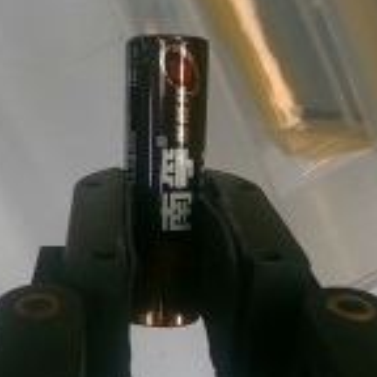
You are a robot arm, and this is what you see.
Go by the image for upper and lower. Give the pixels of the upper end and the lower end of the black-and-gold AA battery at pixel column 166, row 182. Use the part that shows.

column 166, row 35 and column 165, row 326

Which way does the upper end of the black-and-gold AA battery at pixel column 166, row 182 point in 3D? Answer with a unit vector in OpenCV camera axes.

x=0.00, y=-1.00, z=-0.09

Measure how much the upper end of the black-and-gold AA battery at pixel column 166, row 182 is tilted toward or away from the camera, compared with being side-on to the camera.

toward the camera by 5°

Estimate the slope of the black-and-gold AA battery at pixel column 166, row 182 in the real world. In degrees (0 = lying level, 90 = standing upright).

3°

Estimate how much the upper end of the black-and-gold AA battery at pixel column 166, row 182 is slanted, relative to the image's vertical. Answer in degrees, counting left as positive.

0

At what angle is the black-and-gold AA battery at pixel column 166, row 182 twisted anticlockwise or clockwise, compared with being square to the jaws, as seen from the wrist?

anticlockwise by 1°

